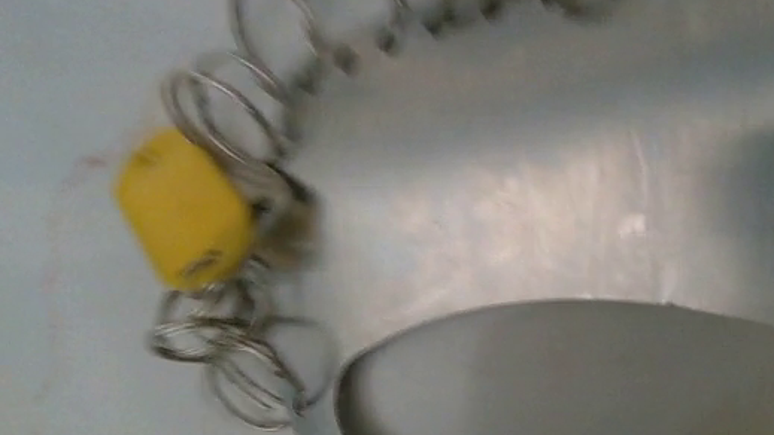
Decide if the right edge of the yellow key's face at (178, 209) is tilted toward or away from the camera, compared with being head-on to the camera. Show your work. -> Normal (right, down, forward): x=-0.37, y=-0.16, z=-0.91
Result: Toward
